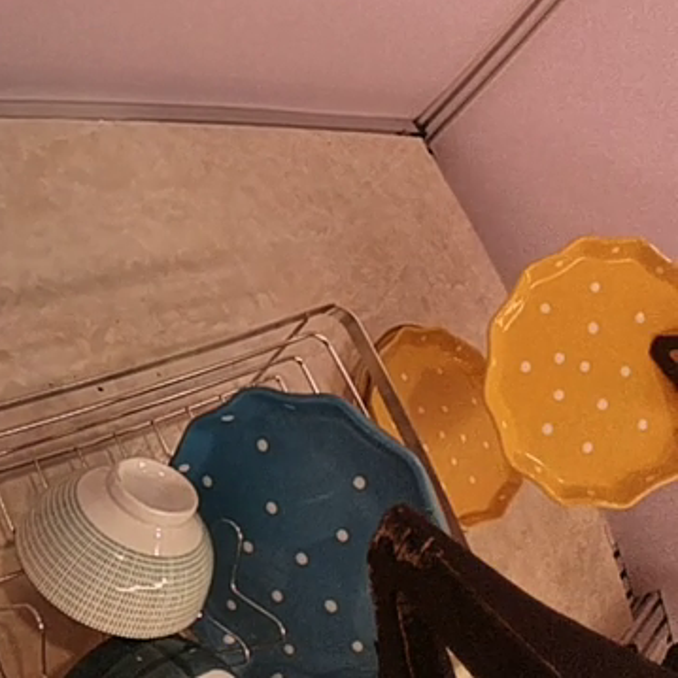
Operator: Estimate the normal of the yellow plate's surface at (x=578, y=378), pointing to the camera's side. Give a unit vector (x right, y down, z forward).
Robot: (-0.12, -0.13, -0.98)
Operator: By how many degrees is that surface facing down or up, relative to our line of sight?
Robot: 4° up
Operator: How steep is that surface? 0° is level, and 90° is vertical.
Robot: 50°
